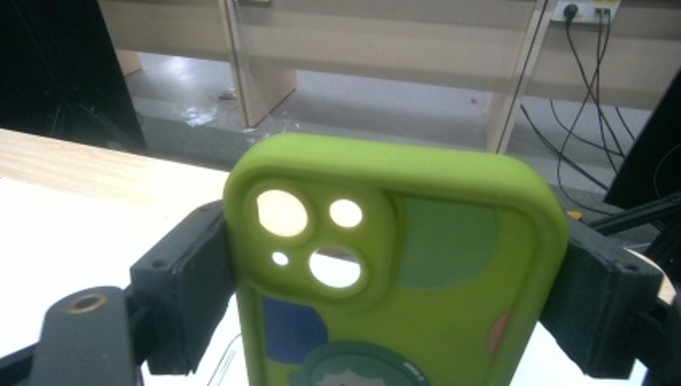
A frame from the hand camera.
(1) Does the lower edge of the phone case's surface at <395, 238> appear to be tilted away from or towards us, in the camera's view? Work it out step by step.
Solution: Normal (right, down, forward): x=-0.15, y=0.36, z=-0.92
Result: Away
